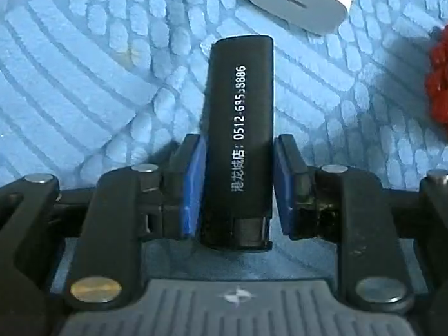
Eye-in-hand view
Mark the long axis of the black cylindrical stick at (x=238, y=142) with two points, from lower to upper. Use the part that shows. (x=235, y=251) and (x=241, y=34)
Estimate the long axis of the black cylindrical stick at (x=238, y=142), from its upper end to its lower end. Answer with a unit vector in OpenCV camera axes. x=-0.04, y=0.93, z=-0.37
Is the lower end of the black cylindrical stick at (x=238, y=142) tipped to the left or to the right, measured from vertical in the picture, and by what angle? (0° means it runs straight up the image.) to the left by 2°
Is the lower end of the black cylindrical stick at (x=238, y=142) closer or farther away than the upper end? closer
